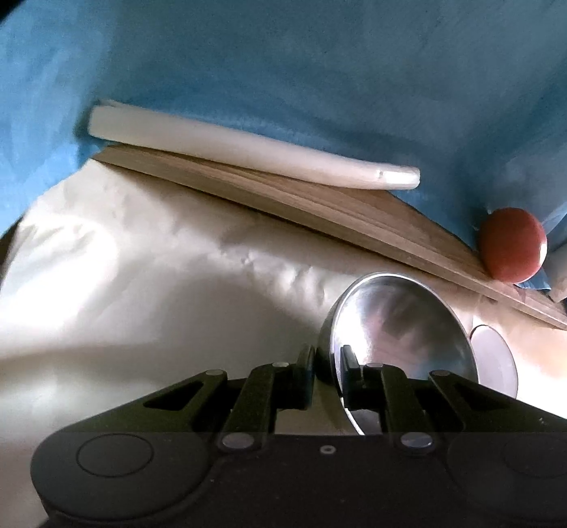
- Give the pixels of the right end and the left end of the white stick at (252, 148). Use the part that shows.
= (414, 196) and (88, 124)
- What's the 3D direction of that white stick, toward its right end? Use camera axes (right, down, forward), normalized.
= [0.92, 0.10, 0.37]
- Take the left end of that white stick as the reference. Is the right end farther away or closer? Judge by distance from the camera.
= farther away
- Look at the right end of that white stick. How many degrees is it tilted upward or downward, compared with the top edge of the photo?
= downward by 12°
